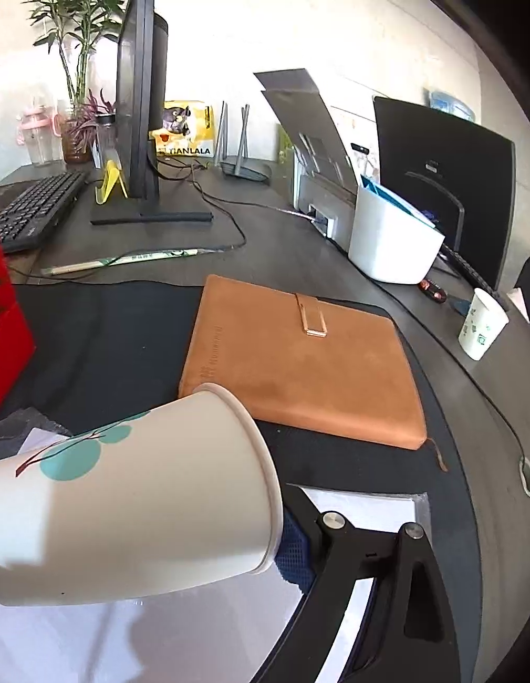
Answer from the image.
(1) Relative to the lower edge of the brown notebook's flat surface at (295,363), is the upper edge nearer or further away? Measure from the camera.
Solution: further away
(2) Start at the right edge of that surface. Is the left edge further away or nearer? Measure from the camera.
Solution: nearer
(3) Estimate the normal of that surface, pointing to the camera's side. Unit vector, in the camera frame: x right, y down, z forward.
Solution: [0.24, -0.70, -0.67]
